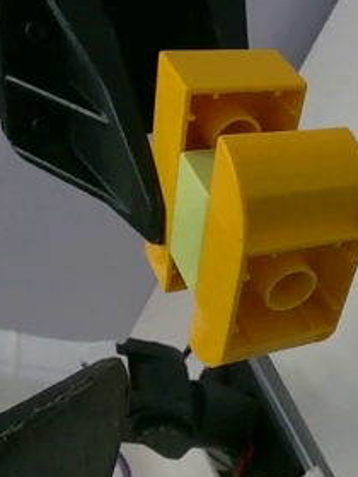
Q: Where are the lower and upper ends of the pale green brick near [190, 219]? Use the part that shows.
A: [184, 289] and [196, 148]
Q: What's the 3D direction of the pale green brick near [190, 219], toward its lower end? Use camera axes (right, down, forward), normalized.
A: [-0.07, 0.85, 0.52]
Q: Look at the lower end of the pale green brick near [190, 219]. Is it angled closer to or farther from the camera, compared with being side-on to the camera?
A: Farther
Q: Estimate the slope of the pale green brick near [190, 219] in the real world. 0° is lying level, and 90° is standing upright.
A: 22 deg
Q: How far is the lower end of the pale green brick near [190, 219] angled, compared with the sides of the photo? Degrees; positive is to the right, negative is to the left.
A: -5
